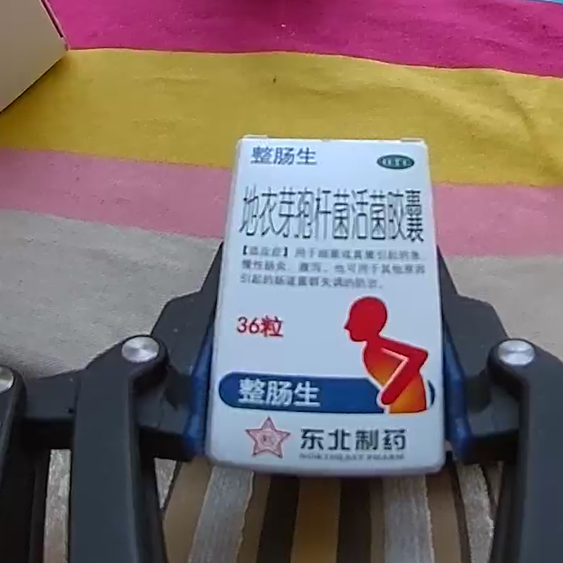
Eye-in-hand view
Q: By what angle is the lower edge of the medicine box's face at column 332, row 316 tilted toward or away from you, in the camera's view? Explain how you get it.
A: Normal (right, down, forward): (-0.08, -0.29, -0.95)
Result: toward by 13°
